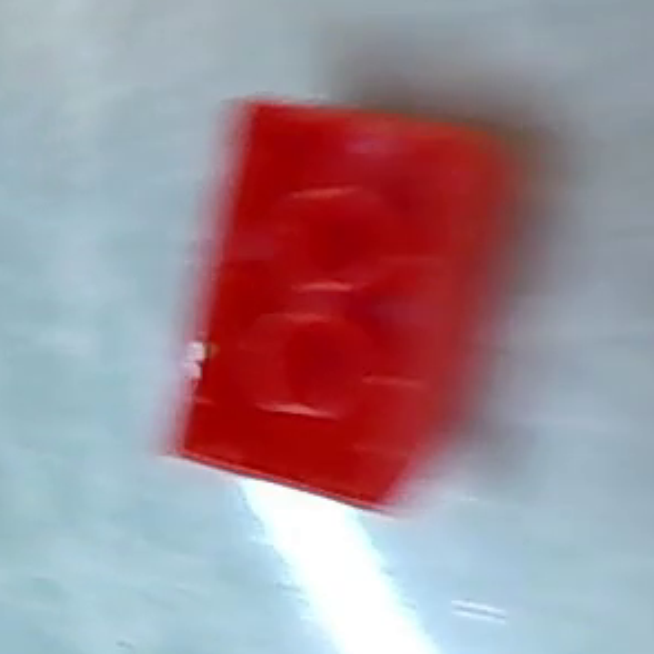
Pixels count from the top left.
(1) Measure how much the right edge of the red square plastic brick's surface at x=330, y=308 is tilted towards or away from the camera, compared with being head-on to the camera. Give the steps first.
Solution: Normal (right, down, forward): x=-0.36, y=-0.10, z=-0.93
Result: 21° towards
